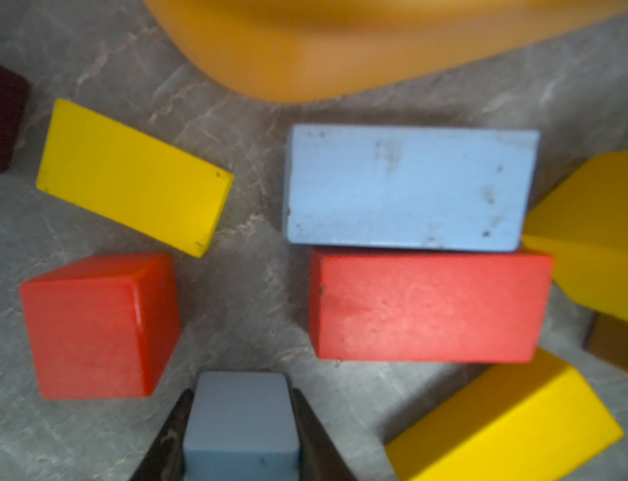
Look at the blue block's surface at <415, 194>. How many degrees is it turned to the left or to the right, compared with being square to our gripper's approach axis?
3 degrees left
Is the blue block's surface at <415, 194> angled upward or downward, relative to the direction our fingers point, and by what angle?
15 degrees up
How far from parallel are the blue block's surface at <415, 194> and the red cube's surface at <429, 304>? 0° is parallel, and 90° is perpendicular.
1 degree
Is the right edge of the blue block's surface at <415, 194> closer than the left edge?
no
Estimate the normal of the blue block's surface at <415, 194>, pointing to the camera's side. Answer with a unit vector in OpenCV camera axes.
[0.21, 0.19, -0.96]
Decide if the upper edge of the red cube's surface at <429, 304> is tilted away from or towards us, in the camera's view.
towards
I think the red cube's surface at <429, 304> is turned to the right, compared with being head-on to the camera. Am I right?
yes
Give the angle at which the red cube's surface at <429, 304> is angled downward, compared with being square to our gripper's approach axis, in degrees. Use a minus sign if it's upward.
-15
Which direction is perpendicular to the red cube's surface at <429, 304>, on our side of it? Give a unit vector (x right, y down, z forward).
[0.20, 0.19, -0.96]
